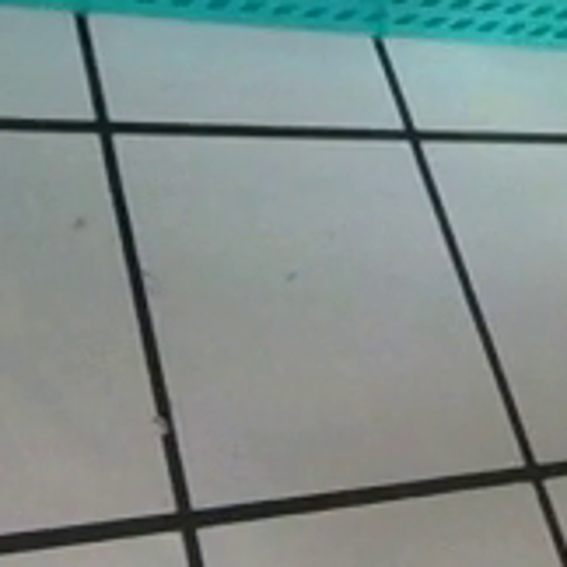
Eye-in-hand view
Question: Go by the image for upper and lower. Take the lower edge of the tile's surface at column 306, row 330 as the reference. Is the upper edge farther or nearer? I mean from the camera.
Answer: Farther

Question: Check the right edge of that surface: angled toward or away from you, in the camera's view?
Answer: Away from me

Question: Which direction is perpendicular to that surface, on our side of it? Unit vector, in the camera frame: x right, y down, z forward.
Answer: (0.45, -0.45, -0.77)

